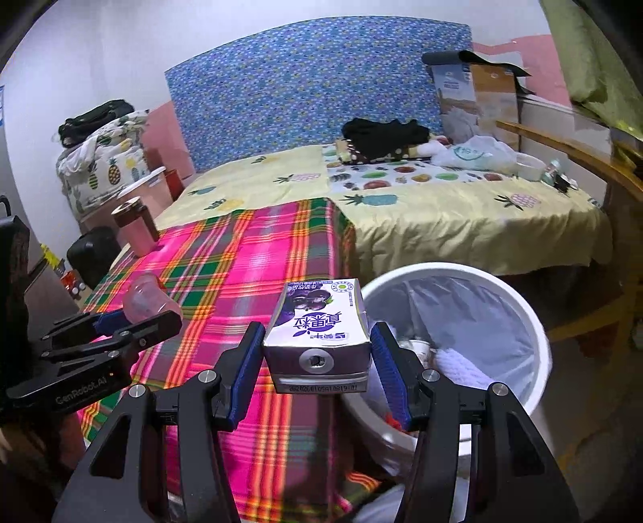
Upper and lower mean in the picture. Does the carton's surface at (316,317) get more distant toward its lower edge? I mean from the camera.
no
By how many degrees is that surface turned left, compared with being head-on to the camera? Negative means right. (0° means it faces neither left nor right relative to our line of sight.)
5
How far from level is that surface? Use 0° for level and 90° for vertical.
16 degrees
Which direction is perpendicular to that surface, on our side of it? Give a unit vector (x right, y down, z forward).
(-0.04, -0.93, -0.36)
